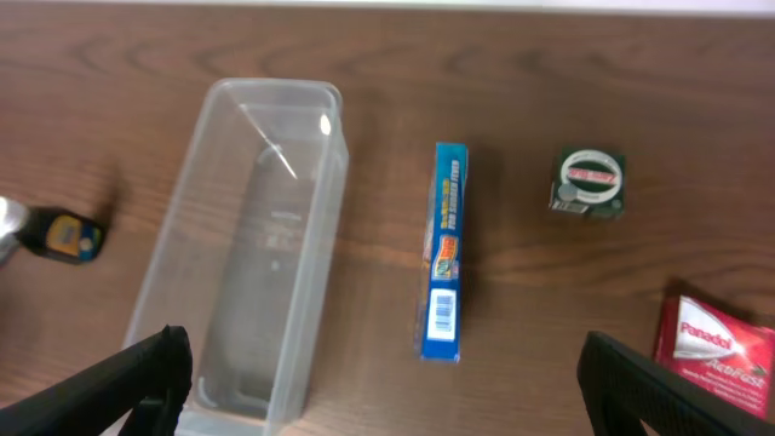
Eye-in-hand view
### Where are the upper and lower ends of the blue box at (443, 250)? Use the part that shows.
(449, 144) and (436, 360)

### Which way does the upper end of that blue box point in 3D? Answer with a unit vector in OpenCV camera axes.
(0.10, -0.94, 0.32)

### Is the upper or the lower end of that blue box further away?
The upper end.

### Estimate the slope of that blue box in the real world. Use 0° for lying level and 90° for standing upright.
0°.

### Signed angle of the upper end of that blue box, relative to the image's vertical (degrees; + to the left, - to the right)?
-3

